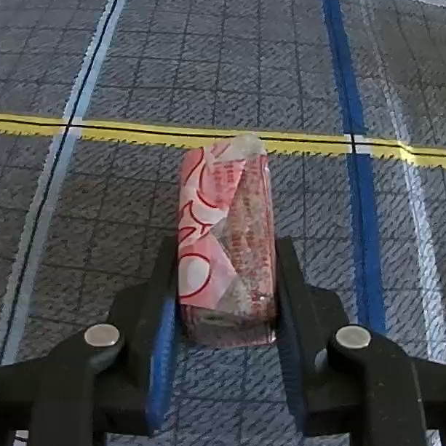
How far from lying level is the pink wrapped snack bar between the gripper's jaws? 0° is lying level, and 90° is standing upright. 2°
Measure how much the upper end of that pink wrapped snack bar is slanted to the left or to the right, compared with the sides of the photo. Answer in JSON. {"direction": "left", "degrees": 1}
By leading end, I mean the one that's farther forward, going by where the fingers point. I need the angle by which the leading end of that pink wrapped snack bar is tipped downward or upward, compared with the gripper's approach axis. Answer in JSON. {"direction": "up", "degrees": 39}
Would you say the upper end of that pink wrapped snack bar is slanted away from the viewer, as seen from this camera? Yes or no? Yes
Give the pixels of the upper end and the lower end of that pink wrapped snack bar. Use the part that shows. x=224, y=135 and x=228, y=347
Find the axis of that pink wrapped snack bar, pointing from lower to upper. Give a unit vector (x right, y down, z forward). (-0.01, -0.91, 0.42)
